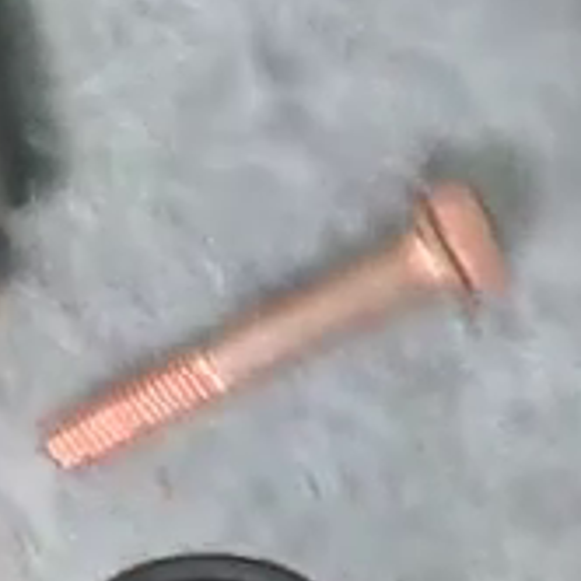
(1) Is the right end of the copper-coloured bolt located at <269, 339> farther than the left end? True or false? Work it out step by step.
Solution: Ends: right <492, 223>; left <49, 453>
Axis, left to right (right, down, forward): (0.88, -0.45, -0.16)
Result: false
